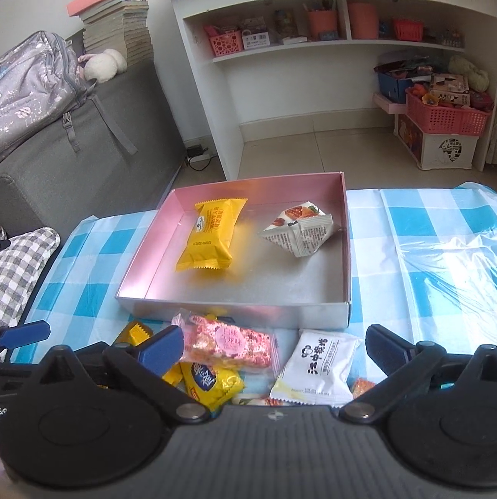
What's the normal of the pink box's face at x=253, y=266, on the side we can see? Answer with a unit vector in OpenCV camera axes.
[-0.26, -0.65, -0.72]
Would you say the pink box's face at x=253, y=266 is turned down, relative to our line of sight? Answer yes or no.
no
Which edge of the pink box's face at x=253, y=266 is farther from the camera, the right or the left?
left
